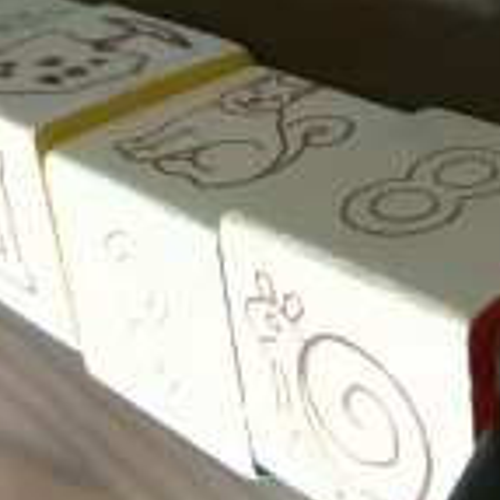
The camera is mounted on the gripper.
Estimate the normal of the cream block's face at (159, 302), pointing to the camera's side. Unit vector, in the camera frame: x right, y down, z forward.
[-0.76, 0.40, -0.52]
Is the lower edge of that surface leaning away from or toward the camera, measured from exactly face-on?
Away.
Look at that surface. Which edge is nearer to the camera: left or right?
Right.
